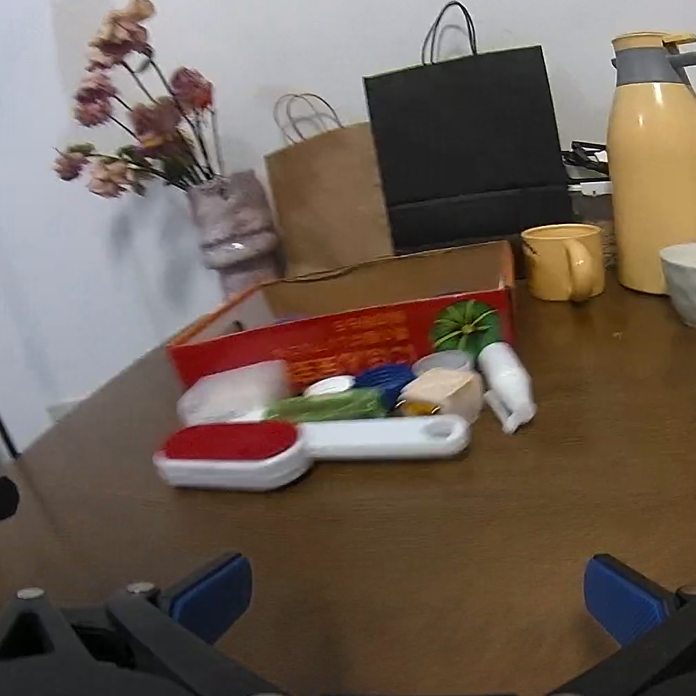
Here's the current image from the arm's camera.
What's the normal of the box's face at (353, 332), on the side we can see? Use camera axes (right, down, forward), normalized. x=-0.25, y=0.40, z=-0.88
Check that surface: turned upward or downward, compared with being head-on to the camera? Down
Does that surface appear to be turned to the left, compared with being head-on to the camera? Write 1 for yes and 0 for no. 1
